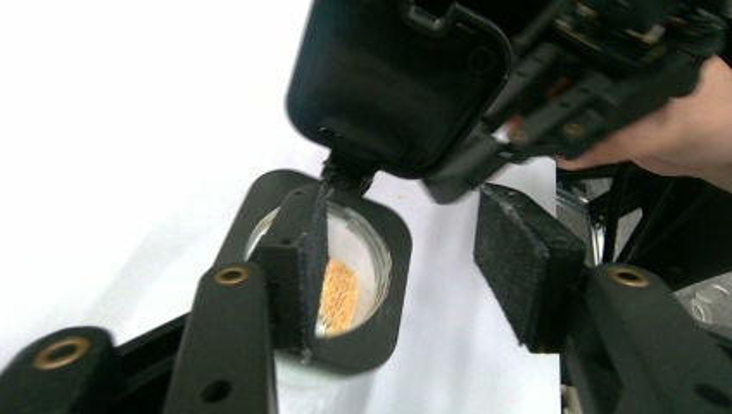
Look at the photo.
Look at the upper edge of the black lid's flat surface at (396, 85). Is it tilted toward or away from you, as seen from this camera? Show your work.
Normal (right, down, forward): [-0.19, 0.65, -0.73]
Result: Toward me.
